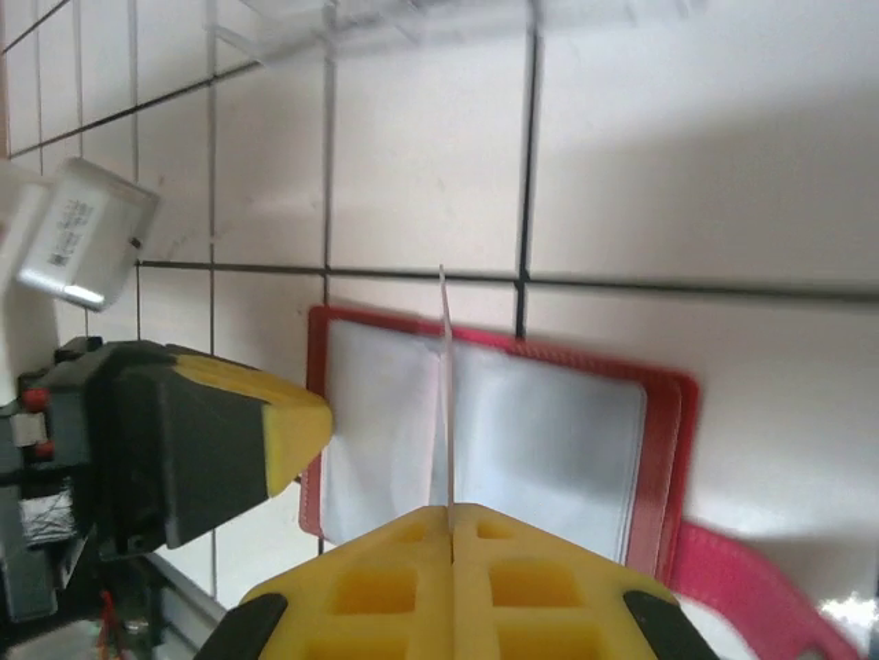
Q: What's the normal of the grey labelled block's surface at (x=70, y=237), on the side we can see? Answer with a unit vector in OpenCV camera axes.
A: [0.25, 0.05, -0.97]
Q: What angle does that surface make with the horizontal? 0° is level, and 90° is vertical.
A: 54°
